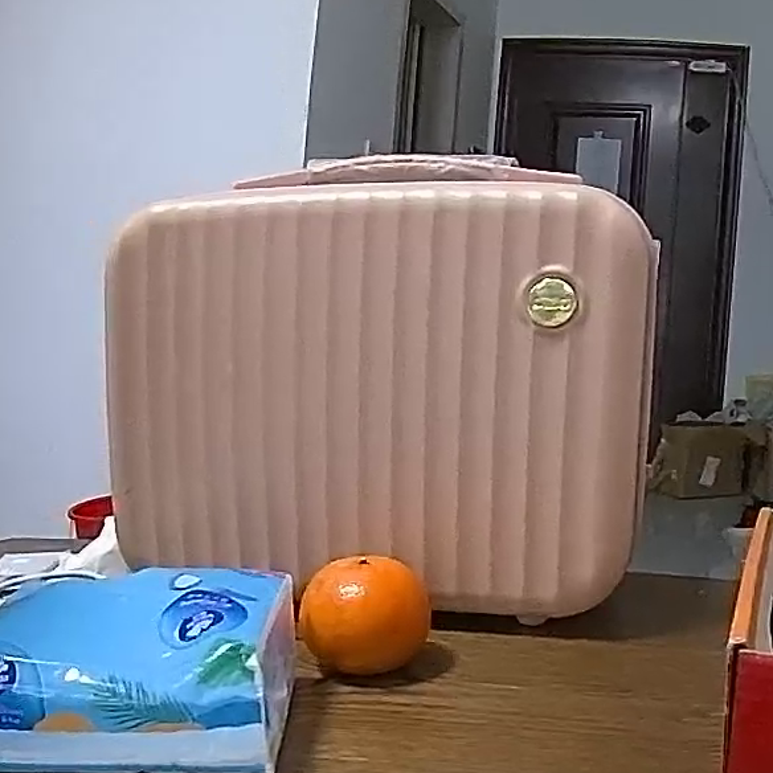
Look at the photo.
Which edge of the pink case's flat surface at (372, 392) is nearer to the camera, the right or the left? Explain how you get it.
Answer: Normal (right, down, forward): (-0.27, 0.10, -0.96)
Result: The right edge
